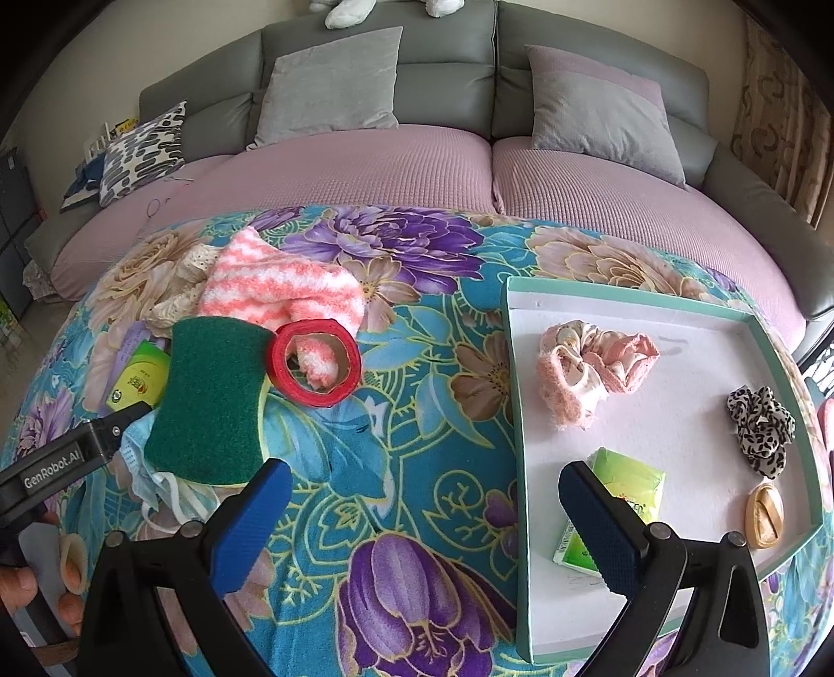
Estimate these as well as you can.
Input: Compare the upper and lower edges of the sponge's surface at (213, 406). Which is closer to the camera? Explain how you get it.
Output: Normal (right, down, forward): (0.37, -0.47, -0.80)
Result: lower
